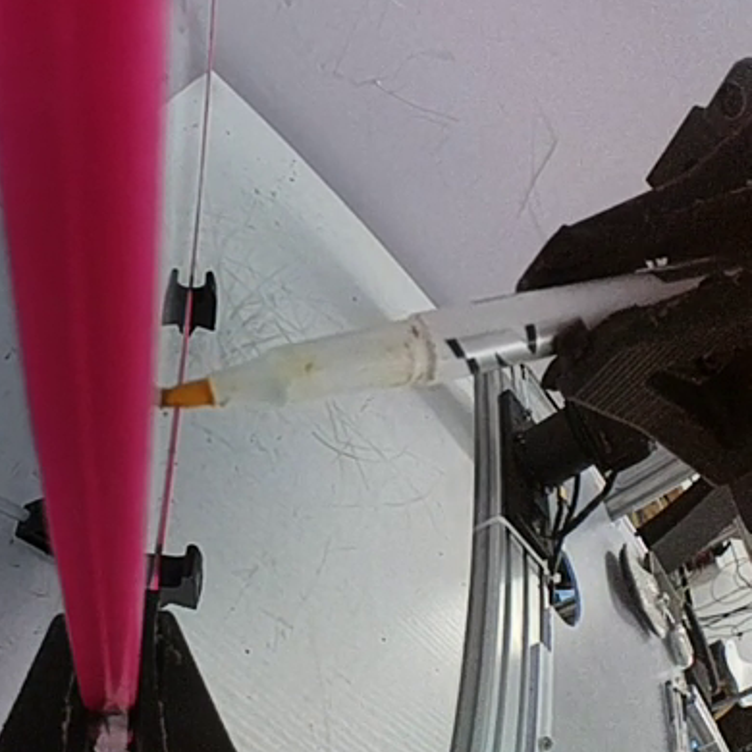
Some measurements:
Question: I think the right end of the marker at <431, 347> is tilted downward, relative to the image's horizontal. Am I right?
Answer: Nope.

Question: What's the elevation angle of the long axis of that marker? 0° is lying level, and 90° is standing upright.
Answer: 45°.

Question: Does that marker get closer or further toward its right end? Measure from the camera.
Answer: Further.

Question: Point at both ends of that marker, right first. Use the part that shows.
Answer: <699, 271> and <161, 408>

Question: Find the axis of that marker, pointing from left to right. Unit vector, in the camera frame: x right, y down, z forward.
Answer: (0.94, -0.22, 0.27)

